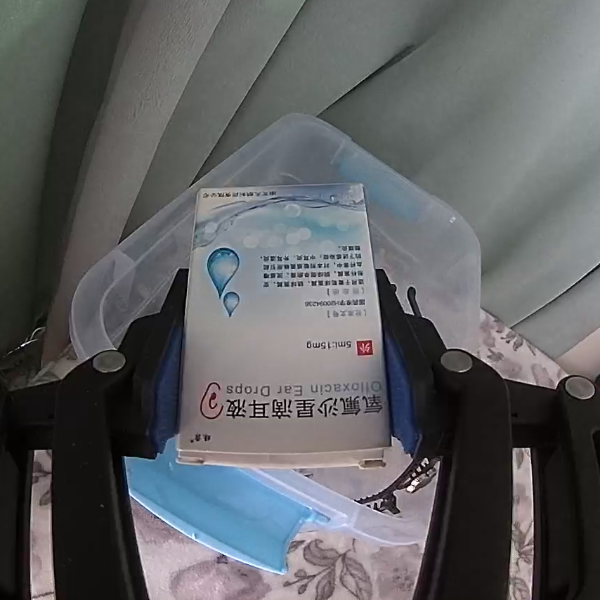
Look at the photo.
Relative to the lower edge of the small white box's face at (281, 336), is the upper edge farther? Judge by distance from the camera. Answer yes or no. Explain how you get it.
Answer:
Normal (right, down, forward): (-0.01, -0.34, -0.94)
Result: yes
